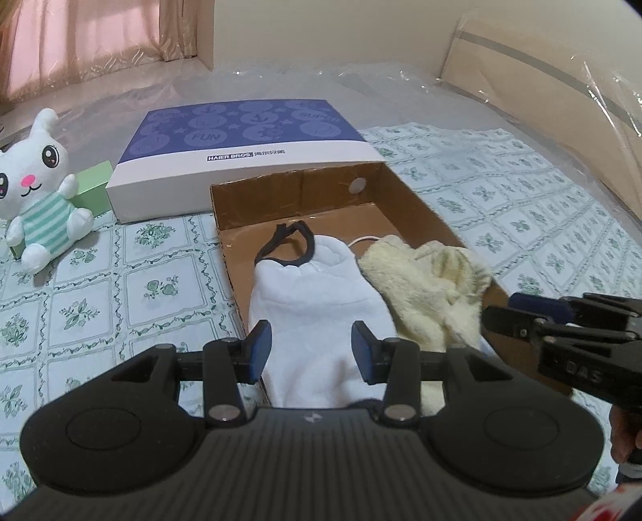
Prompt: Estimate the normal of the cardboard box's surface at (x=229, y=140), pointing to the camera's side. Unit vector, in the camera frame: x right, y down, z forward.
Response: (0.11, -0.67, -0.73)

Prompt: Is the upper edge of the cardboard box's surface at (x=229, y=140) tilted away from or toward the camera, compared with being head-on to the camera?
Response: away

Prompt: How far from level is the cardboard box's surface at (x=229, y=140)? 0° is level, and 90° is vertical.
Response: 0°

